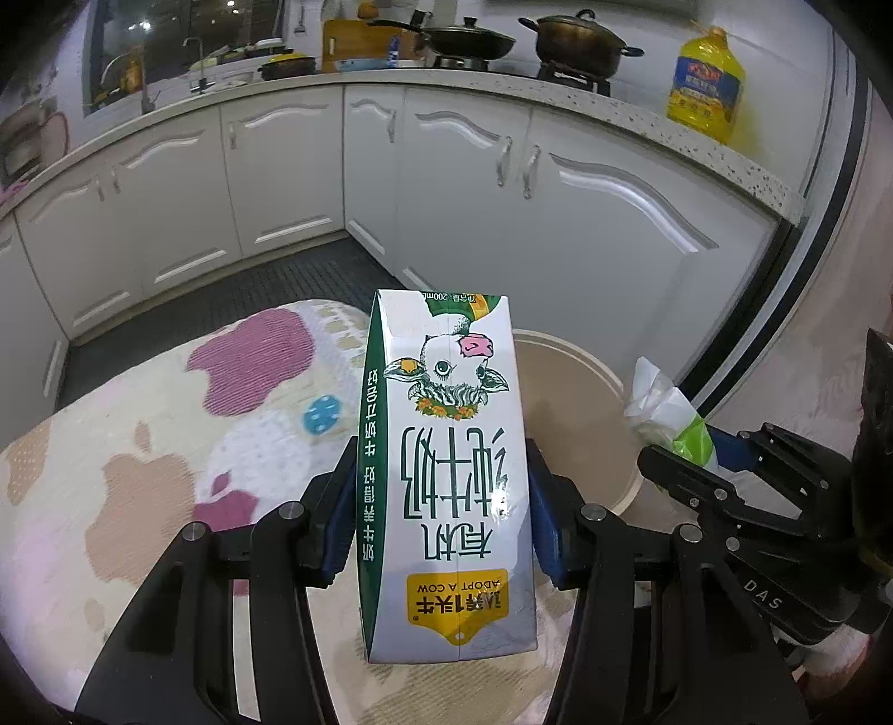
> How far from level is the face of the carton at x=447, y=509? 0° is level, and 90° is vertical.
20 degrees
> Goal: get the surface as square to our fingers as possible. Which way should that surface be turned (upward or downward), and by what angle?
Turn it 39 degrees downward
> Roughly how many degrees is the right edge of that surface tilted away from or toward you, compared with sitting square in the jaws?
8 degrees away from me
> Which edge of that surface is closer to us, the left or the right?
The left edge
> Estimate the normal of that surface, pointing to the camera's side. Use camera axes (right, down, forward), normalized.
x=0.16, y=-0.41, z=-0.90
